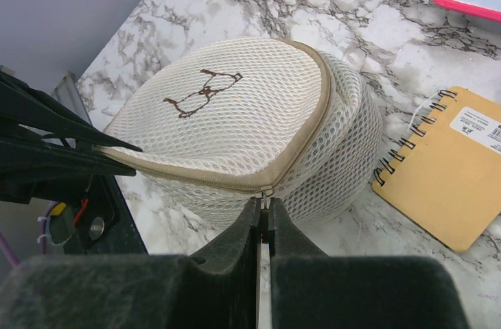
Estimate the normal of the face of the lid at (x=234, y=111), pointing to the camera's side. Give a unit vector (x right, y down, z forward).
[-0.28, -0.56, -0.78]
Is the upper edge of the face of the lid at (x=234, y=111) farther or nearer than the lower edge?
Farther.
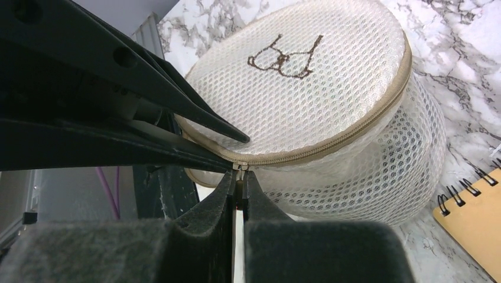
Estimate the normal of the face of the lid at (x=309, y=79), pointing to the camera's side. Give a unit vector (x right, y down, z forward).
[-0.38, -0.46, -0.80]
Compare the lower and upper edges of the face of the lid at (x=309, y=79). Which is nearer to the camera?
Lower.
